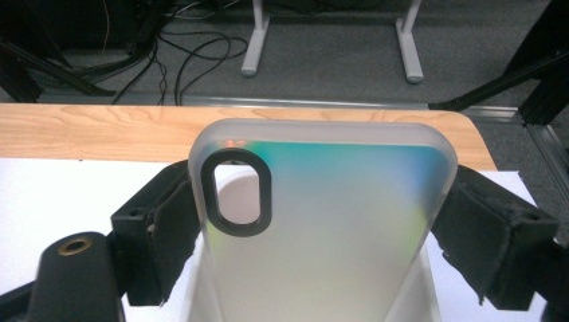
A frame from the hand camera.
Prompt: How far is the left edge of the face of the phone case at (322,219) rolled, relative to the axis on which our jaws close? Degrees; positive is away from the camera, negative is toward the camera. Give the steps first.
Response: Normal (right, down, forward): x=-0.01, y=0.50, z=-0.87
Line between the fingertips: x=1.00, y=0.01, z=0.01
Result: 1

